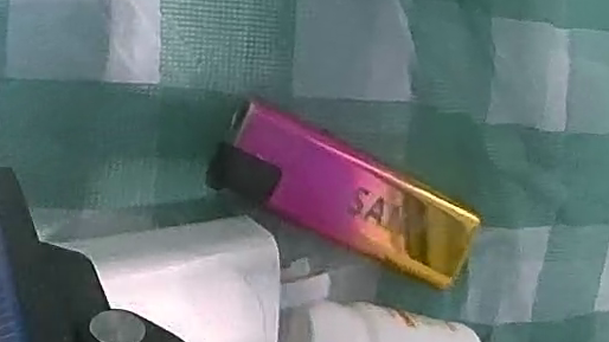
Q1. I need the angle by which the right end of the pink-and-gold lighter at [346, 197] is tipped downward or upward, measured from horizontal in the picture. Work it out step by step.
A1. Ends: right [466, 259]; left [224, 134]
Result: 27 degrees downward

